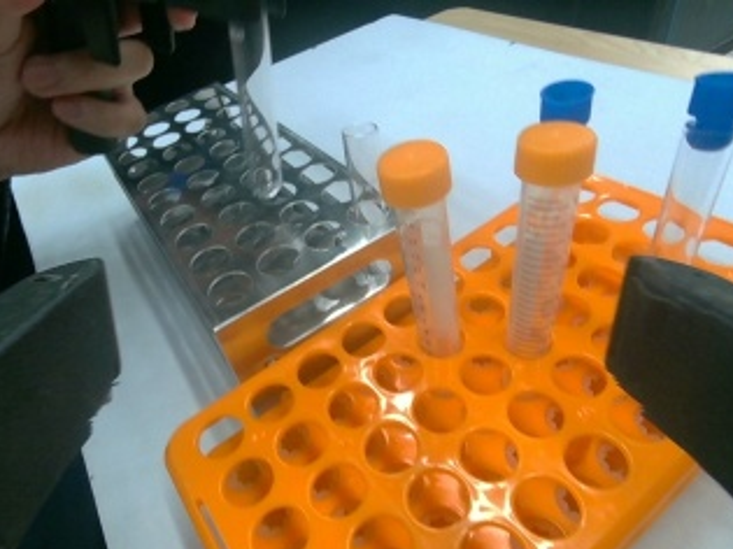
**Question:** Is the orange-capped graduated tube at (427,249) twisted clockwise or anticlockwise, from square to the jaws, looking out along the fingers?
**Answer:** anticlockwise

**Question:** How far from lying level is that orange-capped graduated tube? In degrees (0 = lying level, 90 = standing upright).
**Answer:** 85°

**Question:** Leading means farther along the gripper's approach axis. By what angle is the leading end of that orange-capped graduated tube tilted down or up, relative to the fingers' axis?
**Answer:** down by 63°

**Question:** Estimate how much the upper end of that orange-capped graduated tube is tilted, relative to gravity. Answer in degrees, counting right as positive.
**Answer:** -4

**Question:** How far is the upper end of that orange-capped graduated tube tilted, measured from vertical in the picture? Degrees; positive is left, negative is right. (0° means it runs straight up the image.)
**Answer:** 10

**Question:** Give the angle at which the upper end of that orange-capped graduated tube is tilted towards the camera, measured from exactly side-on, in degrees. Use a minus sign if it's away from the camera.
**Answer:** 45

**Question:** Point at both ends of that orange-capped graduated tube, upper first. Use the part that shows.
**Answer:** (408,141) and (445,355)

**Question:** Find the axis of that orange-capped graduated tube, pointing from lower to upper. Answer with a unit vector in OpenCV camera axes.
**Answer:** [-0.21, -0.69, -0.69]

